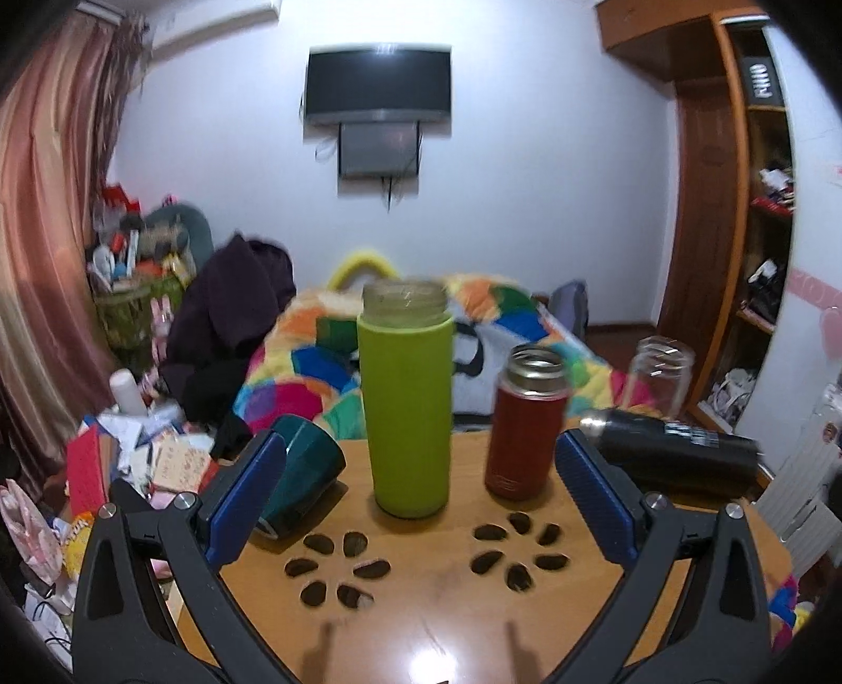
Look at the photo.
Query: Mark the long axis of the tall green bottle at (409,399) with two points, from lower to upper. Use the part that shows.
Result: (414,517) and (405,280)
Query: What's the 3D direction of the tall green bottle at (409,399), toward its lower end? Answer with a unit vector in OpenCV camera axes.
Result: [0.02, 0.94, 0.33]
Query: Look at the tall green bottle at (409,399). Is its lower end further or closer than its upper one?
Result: further
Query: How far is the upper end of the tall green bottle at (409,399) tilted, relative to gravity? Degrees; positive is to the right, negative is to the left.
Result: -1
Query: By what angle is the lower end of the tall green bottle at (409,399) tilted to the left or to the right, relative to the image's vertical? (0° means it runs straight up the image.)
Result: right by 2°
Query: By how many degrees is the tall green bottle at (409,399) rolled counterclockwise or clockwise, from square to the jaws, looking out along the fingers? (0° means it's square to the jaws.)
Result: CCW by 2°
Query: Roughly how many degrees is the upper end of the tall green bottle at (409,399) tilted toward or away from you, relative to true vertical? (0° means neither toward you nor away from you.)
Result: away by 3°
